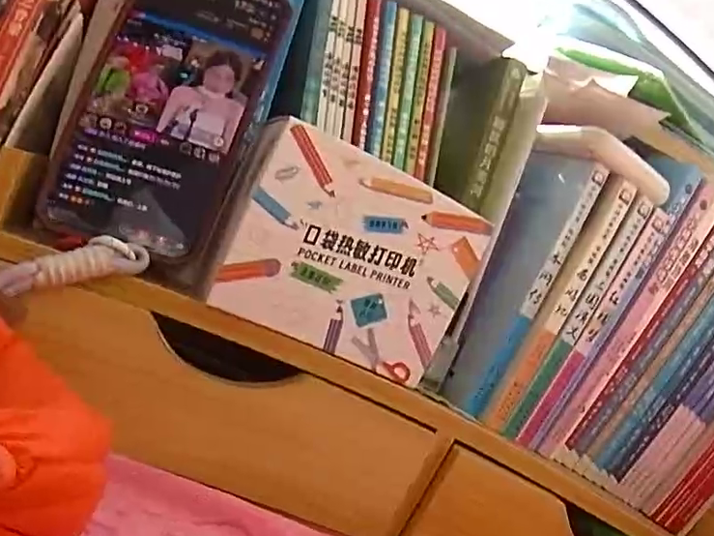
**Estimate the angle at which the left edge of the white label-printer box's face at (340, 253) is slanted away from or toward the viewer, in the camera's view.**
toward by 19°

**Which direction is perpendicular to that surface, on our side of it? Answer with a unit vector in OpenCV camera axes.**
x=0.35, y=0.13, z=-0.93

